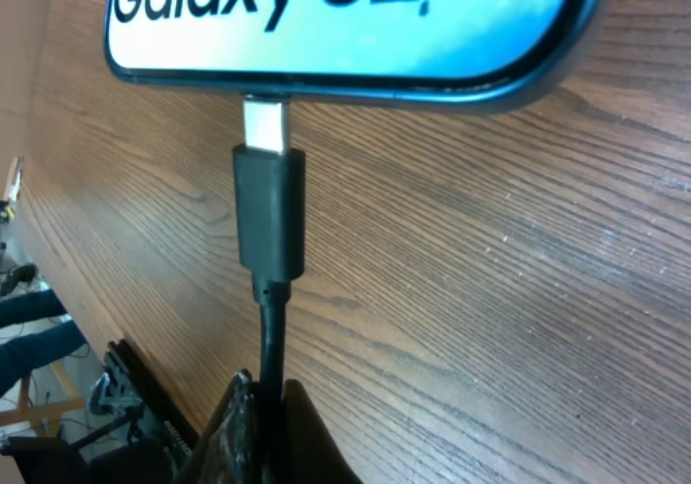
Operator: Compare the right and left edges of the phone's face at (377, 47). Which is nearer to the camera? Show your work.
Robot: Normal (right, down, forward): [-0.48, 0.10, -0.87]
Result: Right
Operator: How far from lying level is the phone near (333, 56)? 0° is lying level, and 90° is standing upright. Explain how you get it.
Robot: Ends: right (586, 68); left (104, 47)
Axis, left to right (right, down, forward): [0.86, 0.28, -0.44]
Up: [-0.54, 0.01, -0.84]
Result: 6°
